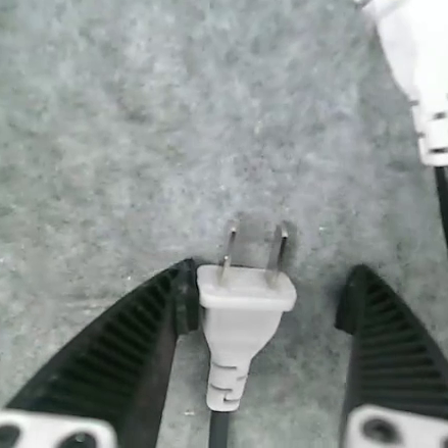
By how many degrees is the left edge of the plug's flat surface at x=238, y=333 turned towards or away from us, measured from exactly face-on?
towards by 8 deg
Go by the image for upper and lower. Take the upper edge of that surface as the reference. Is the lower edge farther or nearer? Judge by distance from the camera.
farther
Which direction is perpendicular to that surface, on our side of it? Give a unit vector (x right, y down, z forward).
(0.09, 0.36, -0.93)
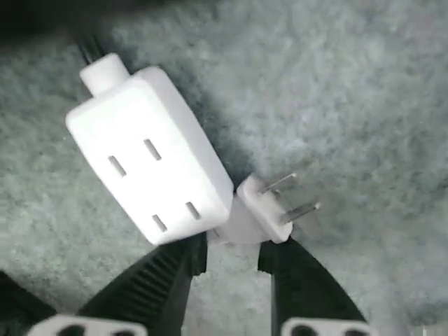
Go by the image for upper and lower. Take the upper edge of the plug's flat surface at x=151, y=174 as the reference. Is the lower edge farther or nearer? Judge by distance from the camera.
farther
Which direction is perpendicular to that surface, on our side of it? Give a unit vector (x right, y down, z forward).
(-0.04, 0.51, -0.86)
